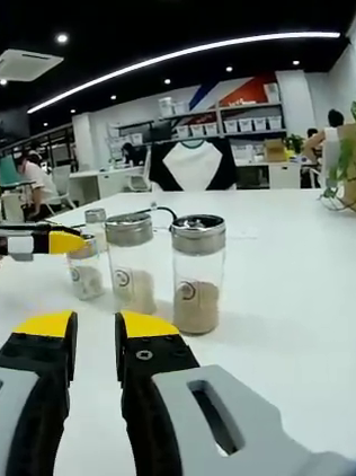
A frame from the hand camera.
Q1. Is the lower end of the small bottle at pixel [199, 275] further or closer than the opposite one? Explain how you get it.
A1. Ends: lower [195, 334]; upper [198, 215]
Axis, upper to lower (right, down, forward): (0.06, 0.94, 0.33)
Result: Further

